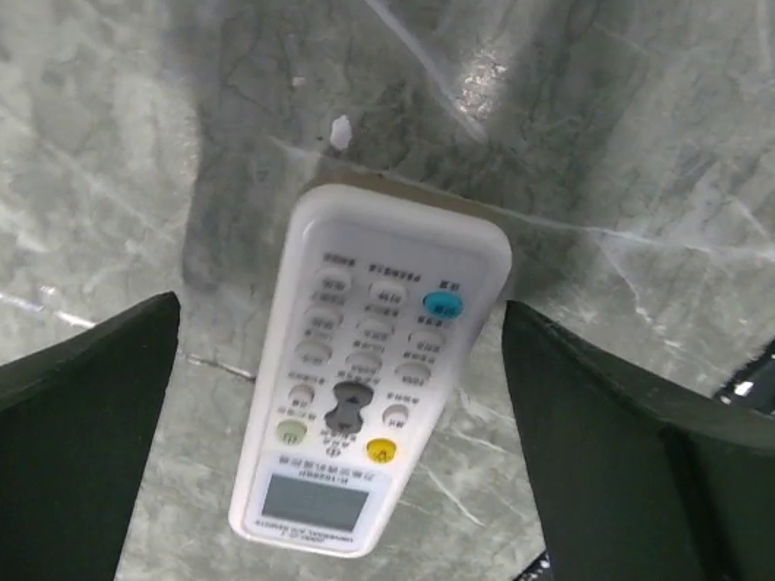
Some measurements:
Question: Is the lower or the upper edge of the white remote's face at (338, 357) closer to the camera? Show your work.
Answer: Normal (right, down, forward): x=-0.01, y=0.62, z=-0.79
Result: the upper edge

